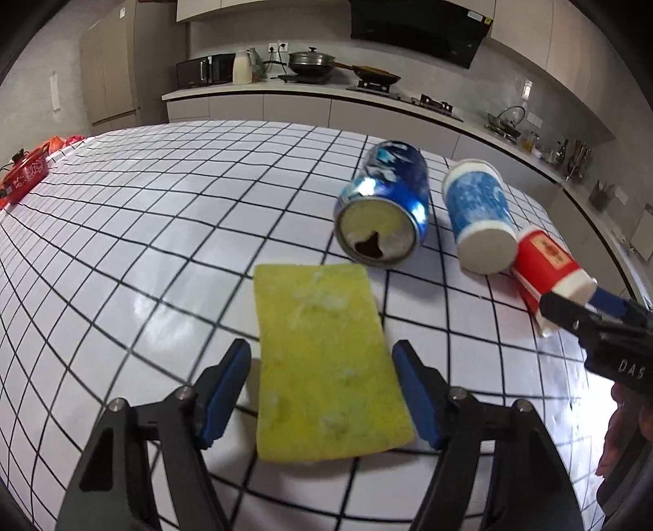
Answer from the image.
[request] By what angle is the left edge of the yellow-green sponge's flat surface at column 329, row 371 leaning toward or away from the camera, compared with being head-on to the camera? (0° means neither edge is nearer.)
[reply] 6 deg toward the camera
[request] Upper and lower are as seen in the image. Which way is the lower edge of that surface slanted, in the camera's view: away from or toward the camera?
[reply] Toward the camera
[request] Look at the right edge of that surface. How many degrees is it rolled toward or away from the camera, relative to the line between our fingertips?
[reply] 3 deg away from the camera
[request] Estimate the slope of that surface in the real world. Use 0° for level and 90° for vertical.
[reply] 3 deg
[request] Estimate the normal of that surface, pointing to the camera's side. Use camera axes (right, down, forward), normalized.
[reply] x=0.09, y=-0.64, z=-0.76
